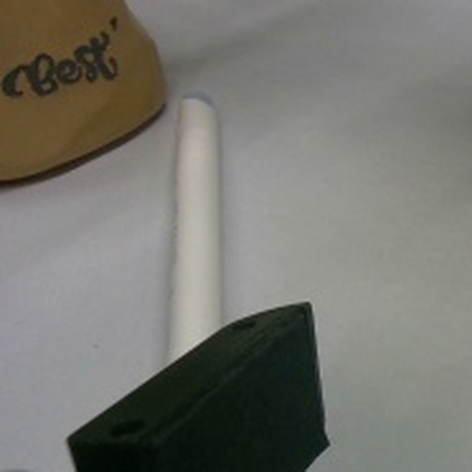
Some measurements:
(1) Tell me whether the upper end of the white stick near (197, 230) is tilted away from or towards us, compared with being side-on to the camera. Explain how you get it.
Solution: Ends: upper (198, 96); lower (197, 358)
Axis, lower to upper (right, down, forward): (-0.01, -0.70, 0.72)
Result: away from us
